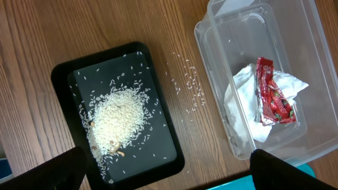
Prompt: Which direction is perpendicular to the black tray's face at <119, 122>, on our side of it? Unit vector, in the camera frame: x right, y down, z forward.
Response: [0.11, 0.02, -0.99]

